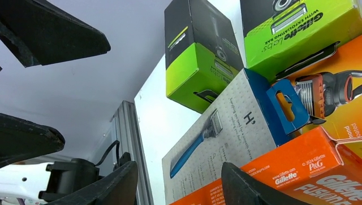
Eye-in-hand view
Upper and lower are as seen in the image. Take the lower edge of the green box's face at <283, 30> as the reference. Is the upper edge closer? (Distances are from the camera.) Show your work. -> Normal (right, down, forward): (-0.76, -0.36, -0.54)
Result: No
